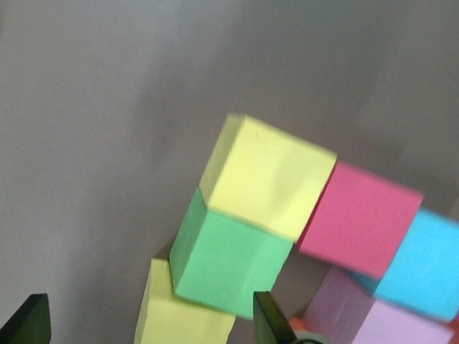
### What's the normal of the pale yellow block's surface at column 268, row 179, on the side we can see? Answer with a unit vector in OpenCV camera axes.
(0.17, 0.19, -0.97)

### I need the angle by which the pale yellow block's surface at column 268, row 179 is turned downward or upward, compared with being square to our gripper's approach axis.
4° down.

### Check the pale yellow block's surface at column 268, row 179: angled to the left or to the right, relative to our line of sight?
Right.

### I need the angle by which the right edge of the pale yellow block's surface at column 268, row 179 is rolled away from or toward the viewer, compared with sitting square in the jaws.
0°.

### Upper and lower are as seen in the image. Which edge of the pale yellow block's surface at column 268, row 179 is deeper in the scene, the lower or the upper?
Lower.

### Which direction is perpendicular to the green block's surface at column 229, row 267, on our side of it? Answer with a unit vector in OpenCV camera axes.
(0.19, 0.20, -0.96)

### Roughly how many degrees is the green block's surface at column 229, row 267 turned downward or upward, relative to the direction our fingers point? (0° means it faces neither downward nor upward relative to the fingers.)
5° down.

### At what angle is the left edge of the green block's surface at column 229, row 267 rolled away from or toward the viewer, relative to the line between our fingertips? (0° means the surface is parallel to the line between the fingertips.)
1° toward.

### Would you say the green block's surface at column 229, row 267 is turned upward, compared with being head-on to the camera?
No.

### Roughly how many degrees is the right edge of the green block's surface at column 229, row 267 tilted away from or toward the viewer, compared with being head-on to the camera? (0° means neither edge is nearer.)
12° away.

